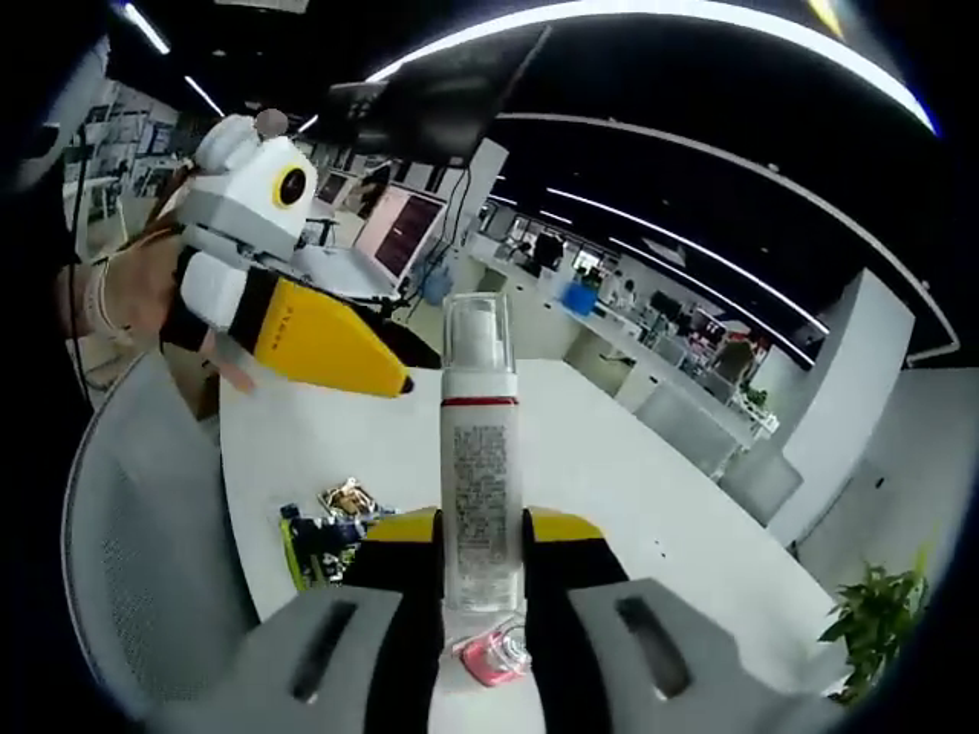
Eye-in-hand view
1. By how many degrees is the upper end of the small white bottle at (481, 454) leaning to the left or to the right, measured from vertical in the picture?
1 degree to the left
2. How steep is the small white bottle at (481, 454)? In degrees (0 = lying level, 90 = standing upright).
45 degrees
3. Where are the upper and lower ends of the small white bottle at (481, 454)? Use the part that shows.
(478, 294) and (484, 613)
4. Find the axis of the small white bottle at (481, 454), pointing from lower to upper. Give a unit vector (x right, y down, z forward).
(-0.02, -0.97, 0.26)
